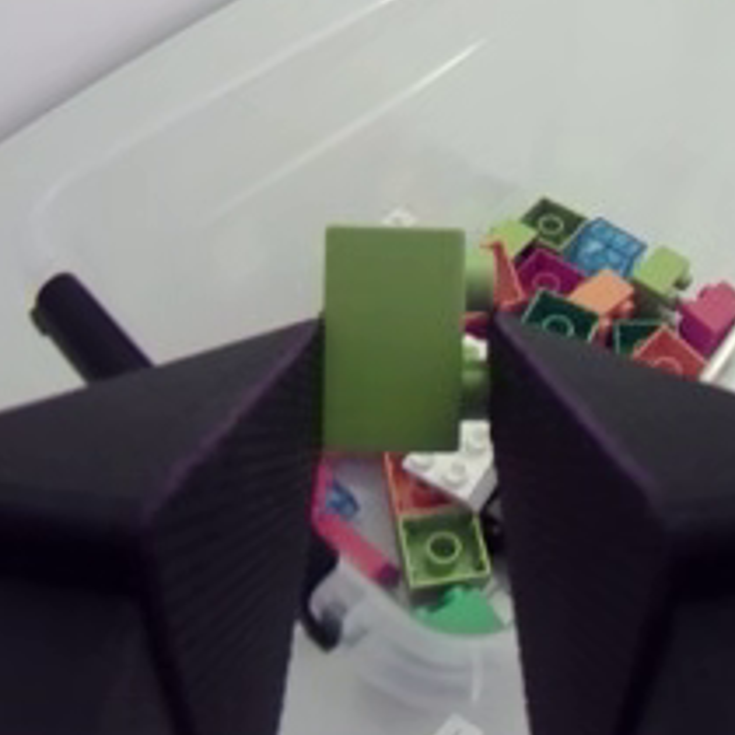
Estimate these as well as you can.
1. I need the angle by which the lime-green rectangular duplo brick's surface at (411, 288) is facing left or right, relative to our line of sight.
0°
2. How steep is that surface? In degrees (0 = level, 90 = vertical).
32°
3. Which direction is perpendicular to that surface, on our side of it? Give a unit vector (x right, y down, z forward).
x=-0.05, y=-0.02, z=-1.00
